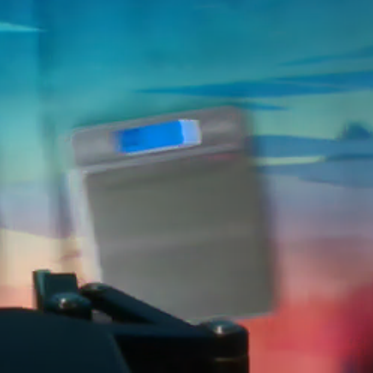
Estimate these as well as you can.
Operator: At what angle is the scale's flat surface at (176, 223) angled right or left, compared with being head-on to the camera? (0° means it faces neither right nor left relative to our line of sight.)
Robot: 16 degrees right
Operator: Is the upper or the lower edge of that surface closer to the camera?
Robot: upper
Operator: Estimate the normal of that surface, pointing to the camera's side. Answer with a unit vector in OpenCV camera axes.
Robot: (0.28, 0.21, -0.94)
